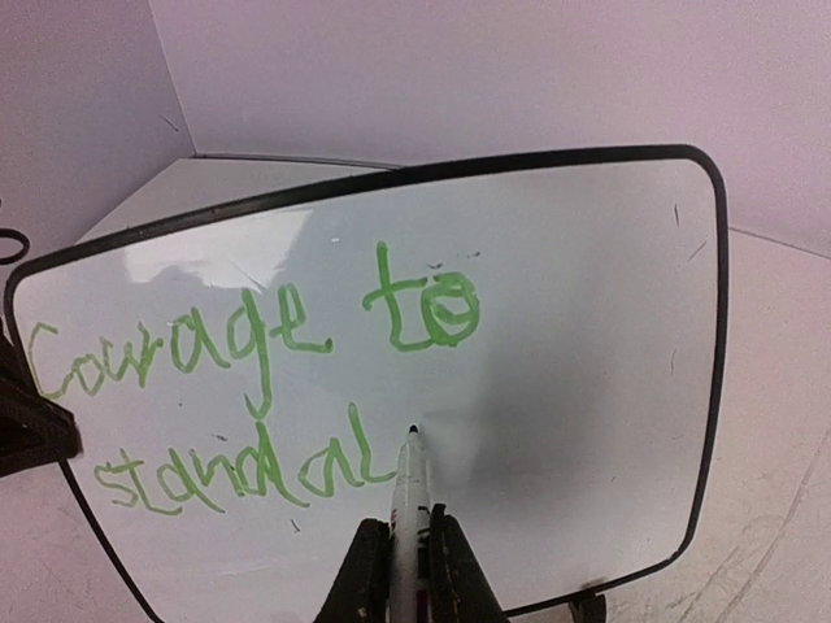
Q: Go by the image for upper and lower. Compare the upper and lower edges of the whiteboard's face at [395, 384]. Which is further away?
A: lower
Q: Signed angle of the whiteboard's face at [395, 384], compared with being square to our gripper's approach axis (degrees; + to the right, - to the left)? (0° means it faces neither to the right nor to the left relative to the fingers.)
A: 2
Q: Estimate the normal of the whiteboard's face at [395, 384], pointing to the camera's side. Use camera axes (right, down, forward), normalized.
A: x=0.05, y=0.22, z=-0.97
